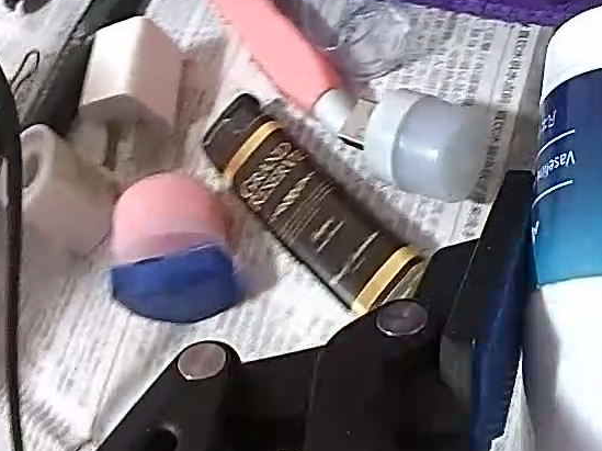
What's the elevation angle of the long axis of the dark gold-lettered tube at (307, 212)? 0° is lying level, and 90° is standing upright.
1°
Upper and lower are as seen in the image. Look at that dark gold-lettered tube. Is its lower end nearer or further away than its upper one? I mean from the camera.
nearer
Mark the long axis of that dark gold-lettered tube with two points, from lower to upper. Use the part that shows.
(404, 303) and (218, 114)
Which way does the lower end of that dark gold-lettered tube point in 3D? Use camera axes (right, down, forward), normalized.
(0.58, 0.58, -0.58)
